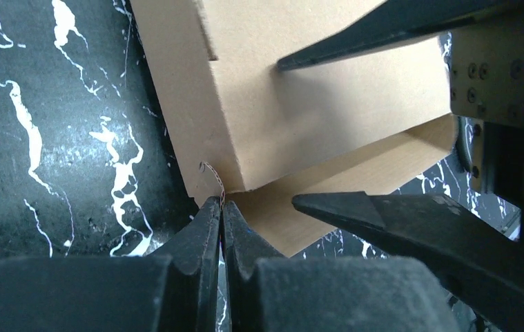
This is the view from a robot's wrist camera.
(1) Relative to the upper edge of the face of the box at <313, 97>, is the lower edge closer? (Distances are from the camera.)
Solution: yes
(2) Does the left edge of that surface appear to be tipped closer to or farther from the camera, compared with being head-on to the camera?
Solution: closer
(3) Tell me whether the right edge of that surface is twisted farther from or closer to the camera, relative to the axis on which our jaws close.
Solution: farther
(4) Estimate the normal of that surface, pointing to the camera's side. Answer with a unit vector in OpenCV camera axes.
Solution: [0.59, -0.09, -0.80]
